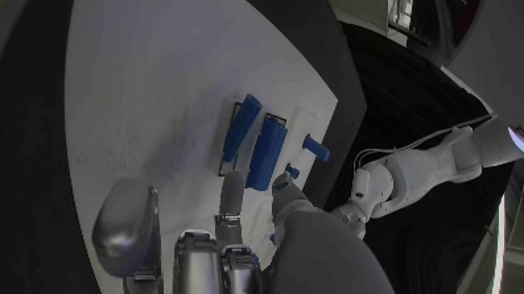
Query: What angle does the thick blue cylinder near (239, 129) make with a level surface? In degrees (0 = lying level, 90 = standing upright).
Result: 18°
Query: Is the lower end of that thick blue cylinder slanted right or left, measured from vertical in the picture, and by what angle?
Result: left by 27°
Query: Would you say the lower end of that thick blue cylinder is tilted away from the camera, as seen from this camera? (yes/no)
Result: yes
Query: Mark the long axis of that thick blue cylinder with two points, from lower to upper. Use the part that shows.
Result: (224, 160) and (255, 98)
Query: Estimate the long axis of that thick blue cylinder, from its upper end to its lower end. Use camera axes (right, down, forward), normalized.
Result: (-0.55, 0.76, 0.35)
